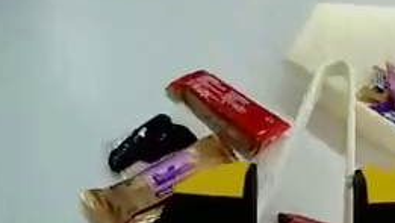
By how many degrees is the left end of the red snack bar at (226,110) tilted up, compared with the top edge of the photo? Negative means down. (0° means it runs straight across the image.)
37
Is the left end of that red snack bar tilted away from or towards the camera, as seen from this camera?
away
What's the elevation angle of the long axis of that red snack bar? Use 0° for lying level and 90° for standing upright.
2 degrees
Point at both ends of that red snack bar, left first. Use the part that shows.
(177,72) and (277,147)
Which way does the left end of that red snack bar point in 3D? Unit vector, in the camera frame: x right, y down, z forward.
[-0.59, -0.50, 0.63]
